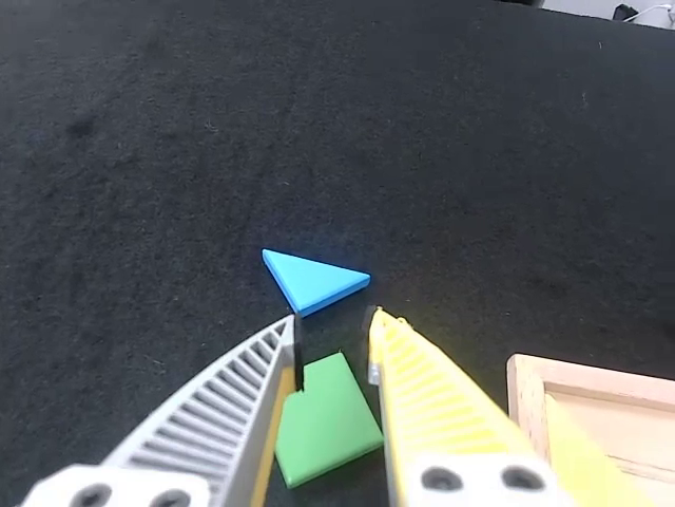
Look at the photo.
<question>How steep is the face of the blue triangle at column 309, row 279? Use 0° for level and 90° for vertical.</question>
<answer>3°.</answer>
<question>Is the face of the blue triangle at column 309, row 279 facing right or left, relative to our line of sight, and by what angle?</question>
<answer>0°.</answer>
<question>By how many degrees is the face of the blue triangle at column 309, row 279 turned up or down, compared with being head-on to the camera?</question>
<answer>34° up.</answer>
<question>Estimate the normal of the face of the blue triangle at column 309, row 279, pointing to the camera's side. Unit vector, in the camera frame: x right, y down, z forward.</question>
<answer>(0.05, -0.61, -0.79)</answer>
